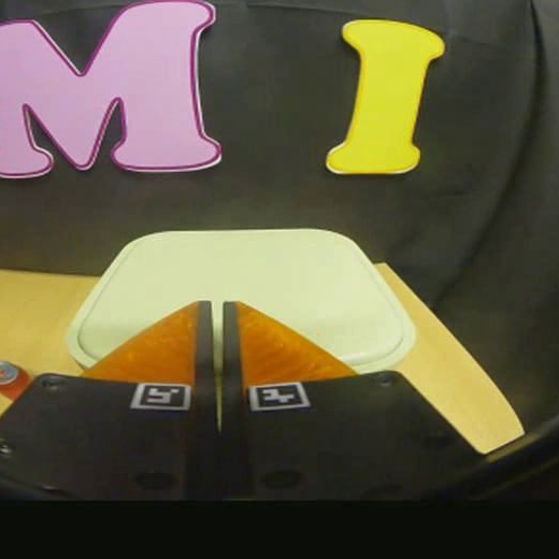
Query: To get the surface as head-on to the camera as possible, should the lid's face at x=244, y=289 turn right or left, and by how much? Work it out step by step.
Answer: Normal (right, down, forward): [0.04, -0.81, -0.58]
Result: 0 deg
